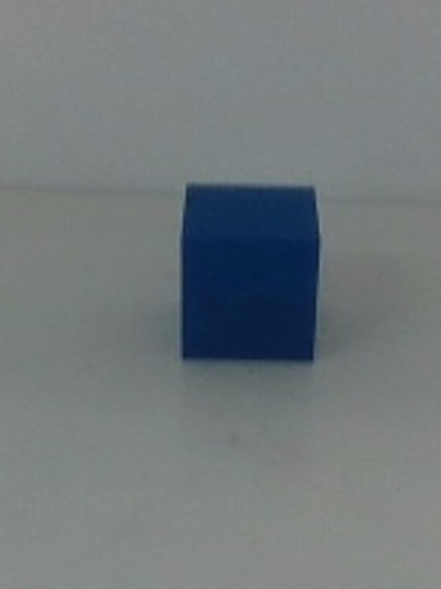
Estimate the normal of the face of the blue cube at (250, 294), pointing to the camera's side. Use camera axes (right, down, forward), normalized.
(-0.04, 0.53, -0.85)
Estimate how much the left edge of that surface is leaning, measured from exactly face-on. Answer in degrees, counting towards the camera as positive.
-1
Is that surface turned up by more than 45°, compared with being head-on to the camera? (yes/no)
No.
